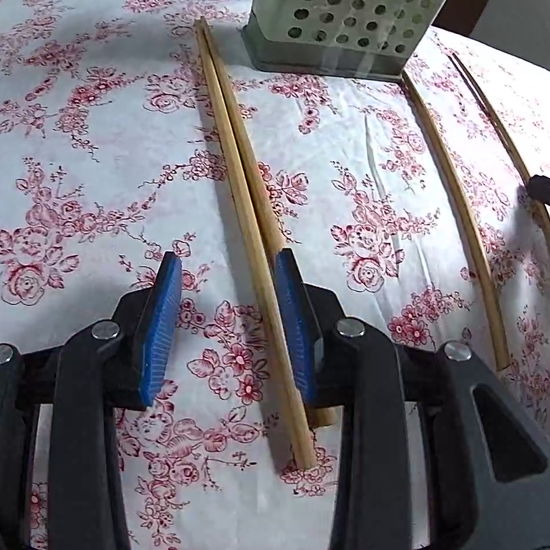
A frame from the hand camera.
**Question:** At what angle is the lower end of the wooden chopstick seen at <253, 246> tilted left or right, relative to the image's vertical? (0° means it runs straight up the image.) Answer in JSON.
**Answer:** {"direction": "right", "degrees": 14}

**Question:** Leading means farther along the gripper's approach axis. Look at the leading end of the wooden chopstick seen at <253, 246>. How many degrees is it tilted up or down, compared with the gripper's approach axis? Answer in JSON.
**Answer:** {"direction": "up", "degrees": 39}

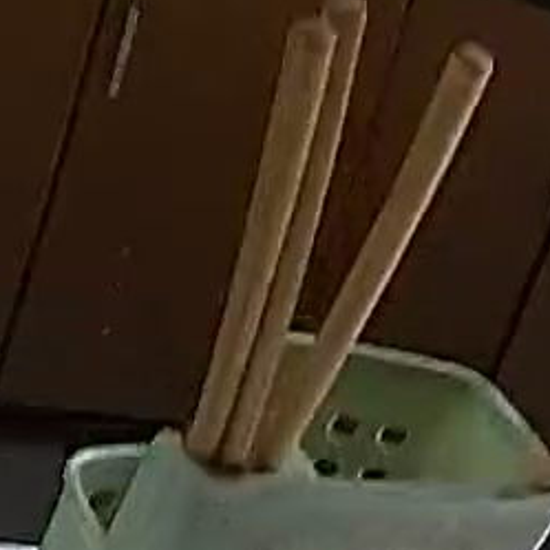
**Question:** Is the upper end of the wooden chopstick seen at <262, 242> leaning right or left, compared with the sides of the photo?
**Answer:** right

